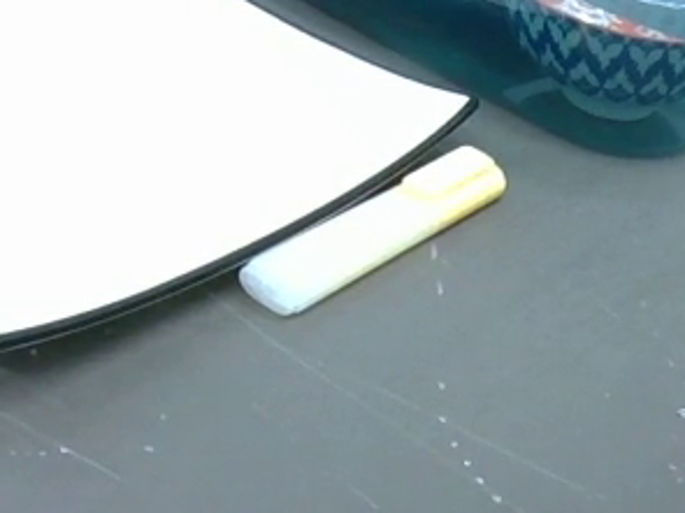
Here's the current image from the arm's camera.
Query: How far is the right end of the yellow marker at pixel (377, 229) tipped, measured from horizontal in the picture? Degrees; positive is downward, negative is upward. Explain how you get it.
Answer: Ends: right (497, 163); left (252, 299)
Result: -29
